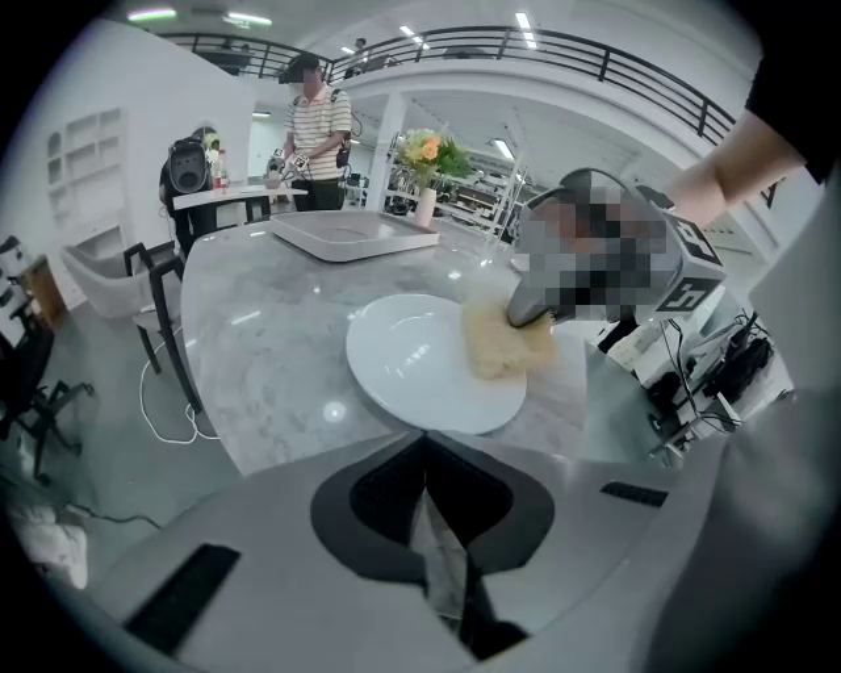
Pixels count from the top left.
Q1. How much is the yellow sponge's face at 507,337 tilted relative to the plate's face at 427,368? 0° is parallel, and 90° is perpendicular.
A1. 36 deg

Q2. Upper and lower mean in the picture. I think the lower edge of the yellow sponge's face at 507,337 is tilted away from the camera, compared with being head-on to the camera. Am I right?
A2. no

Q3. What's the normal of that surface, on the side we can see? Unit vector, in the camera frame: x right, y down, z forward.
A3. (-0.23, -0.42, -0.88)

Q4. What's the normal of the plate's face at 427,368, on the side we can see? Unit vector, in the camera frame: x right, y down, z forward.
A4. (0.24, -0.74, -0.63)

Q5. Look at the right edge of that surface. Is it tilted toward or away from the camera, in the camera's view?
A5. away

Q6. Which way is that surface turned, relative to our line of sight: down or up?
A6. up

